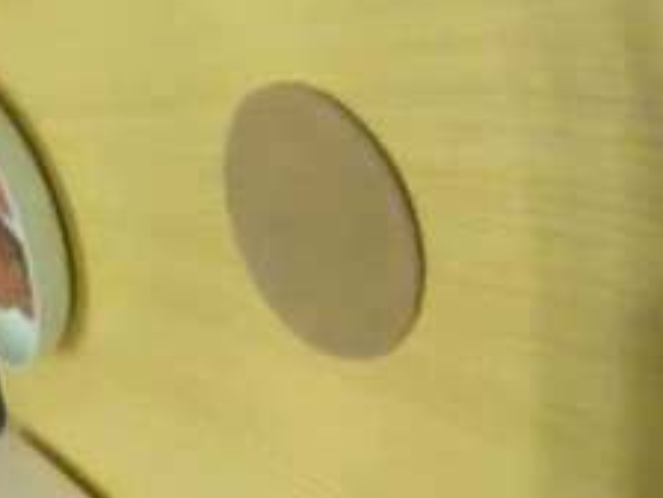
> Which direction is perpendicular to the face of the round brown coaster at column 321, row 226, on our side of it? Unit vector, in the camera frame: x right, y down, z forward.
(-0.75, 0.21, -0.62)
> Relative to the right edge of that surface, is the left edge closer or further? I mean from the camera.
further
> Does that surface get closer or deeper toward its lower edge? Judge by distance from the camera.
deeper
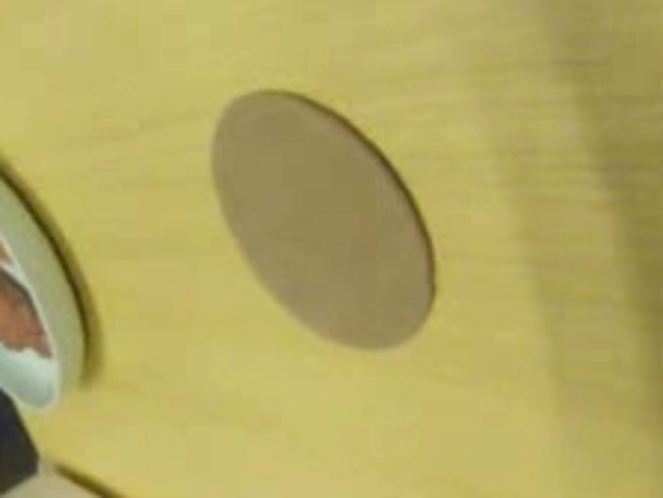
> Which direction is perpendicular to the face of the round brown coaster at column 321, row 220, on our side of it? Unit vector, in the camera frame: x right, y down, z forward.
(-0.70, 0.37, -0.61)
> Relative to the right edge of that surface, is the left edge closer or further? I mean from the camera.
further
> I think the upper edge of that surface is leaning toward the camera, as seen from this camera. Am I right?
yes
